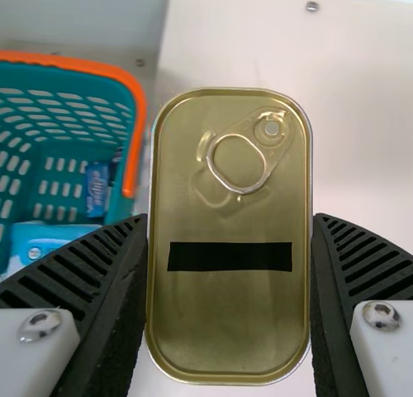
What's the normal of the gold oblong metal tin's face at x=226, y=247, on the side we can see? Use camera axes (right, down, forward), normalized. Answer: (-0.15, -0.09, -0.98)
